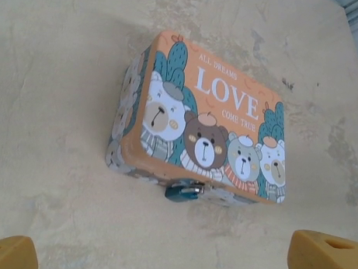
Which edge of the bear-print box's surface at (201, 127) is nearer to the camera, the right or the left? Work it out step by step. Normal (right, down, forward): (0.59, -0.29, -0.76)
Result: left
